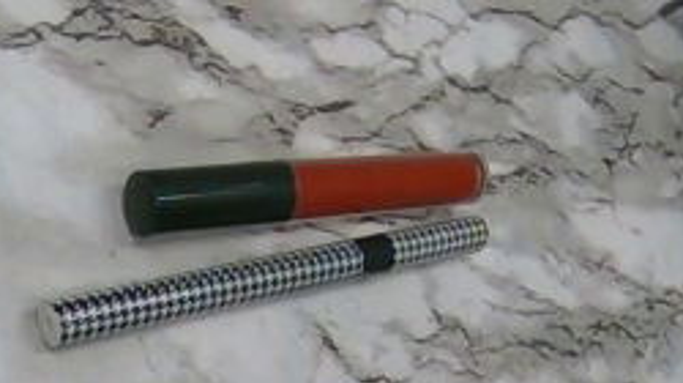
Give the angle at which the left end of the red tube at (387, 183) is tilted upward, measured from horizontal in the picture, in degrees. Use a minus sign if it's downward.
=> -5
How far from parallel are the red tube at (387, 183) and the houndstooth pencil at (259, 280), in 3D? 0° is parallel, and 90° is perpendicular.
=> 4°
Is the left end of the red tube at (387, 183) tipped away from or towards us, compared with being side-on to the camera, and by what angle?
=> towards us by 46°
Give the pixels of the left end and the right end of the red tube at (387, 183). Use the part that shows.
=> (292, 191) and (484, 175)
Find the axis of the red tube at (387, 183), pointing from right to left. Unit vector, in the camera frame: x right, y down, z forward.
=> x=-0.73, y=0.05, z=-0.68
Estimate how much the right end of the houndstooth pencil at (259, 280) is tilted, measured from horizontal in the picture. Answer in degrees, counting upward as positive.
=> 12
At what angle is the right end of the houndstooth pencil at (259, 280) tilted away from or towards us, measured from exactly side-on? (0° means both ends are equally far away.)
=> away from us by 38°
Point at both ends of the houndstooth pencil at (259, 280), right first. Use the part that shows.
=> (488, 232) and (39, 327)
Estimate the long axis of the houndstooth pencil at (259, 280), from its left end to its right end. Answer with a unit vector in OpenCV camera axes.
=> x=0.74, y=-0.10, z=0.66
